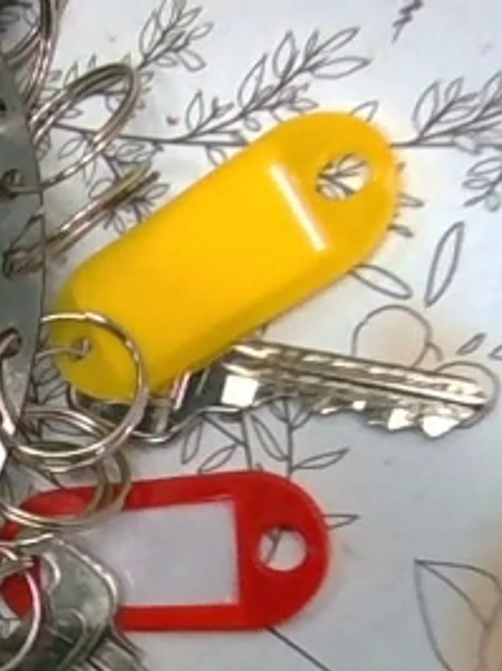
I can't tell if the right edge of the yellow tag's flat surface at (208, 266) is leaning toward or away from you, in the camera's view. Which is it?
Toward me.
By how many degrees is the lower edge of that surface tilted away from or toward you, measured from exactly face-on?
Toward me by 17°.
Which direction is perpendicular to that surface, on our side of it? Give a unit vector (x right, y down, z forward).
[-0.24, -0.22, -0.95]
